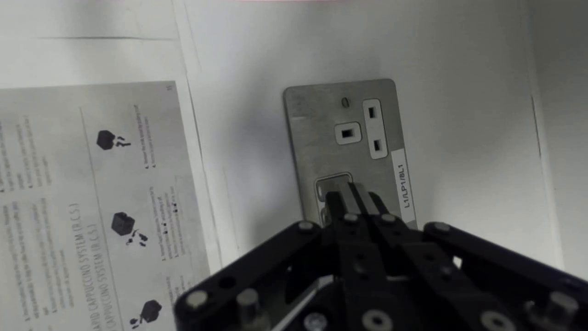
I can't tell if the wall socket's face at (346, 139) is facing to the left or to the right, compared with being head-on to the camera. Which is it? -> to the right
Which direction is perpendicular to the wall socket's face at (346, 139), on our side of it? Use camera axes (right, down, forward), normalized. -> x=0.41, y=-0.03, z=-0.91
